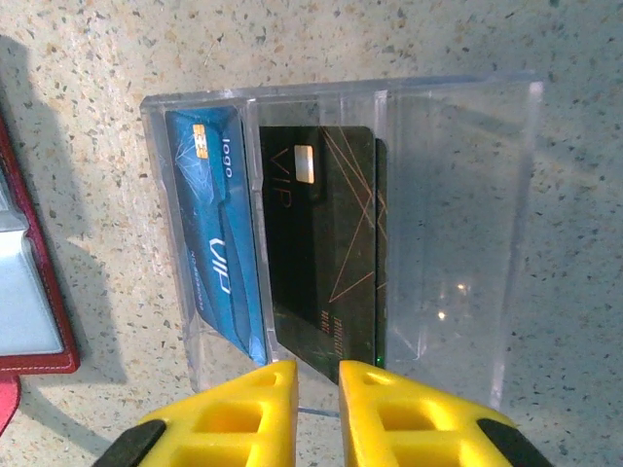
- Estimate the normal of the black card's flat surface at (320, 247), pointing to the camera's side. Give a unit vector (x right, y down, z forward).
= [-0.73, 0.25, -0.64]
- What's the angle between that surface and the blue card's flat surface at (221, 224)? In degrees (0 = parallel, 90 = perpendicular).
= 1°
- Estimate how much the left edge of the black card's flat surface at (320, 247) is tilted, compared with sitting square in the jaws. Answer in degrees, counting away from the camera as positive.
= 46
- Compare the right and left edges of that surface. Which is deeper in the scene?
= left
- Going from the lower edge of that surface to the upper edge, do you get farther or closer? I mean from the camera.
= closer
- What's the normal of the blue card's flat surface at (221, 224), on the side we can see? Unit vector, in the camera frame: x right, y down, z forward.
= [-0.74, 0.24, -0.63]
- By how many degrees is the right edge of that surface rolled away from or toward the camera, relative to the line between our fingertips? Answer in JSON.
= {"direction": "toward", "degrees": 47}
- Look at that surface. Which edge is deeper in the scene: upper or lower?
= lower
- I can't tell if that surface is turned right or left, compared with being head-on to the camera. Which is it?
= left
